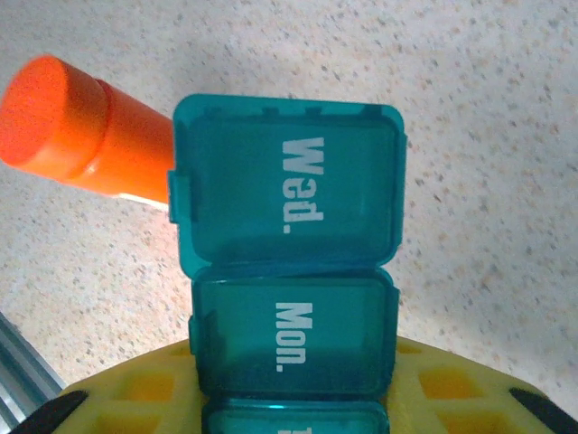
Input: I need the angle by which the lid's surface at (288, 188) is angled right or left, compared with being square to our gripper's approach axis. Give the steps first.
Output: Normal (right, down, forward): x=-0.01, y=0.17, z=-0.99
Fingers: x=0.01, y=-0.43, z=0.90
Result: 0 degrees
